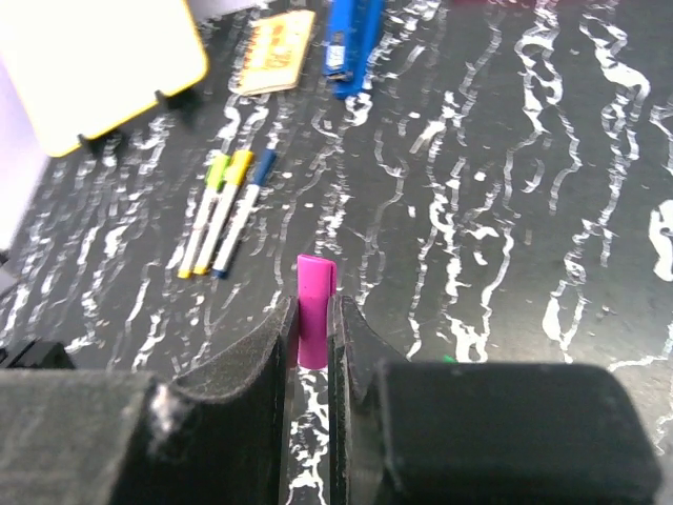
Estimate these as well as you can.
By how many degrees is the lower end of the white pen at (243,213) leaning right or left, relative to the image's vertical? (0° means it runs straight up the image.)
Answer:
24 degrees left
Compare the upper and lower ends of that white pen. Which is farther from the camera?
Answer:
upper
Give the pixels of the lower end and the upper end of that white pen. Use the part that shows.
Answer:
(215,276) and (272,149)
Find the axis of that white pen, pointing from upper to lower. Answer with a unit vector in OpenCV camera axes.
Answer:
(-0.37, 0.92, -0.16)
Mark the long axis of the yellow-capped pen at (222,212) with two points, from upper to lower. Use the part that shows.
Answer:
(245,149) and (198,275)
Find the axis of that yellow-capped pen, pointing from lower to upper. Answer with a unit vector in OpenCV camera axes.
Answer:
(0.28, -0.93, 0.23)
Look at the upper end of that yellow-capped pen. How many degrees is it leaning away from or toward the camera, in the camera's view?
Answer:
14 degrees away
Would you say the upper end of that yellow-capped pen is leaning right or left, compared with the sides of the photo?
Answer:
right
